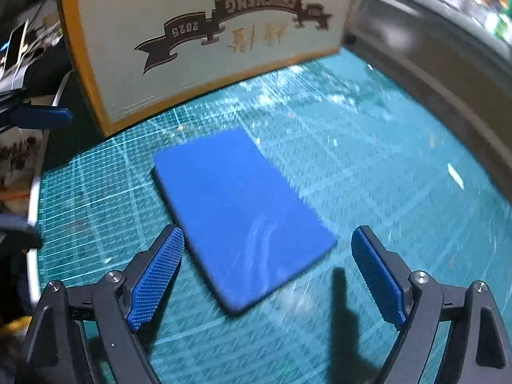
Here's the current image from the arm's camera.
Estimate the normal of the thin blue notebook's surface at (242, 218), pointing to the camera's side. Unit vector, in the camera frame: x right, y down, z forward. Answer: (0.12, -0.56, -0.82)
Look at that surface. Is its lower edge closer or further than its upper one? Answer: closer
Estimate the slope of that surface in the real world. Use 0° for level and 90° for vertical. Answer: 3 degrees
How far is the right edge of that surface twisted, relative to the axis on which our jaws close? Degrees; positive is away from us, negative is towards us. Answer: 9
